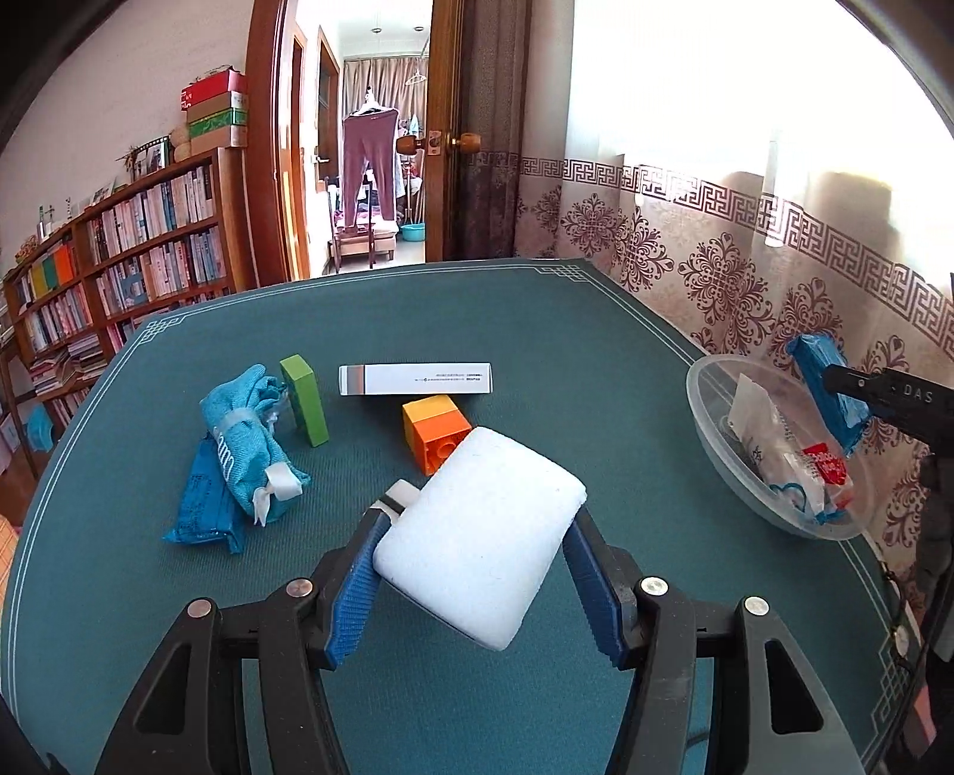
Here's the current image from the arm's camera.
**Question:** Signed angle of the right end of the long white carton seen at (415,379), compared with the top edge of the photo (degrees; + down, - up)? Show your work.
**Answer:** Ends: right (492,377); left (338,382)
Result: -2

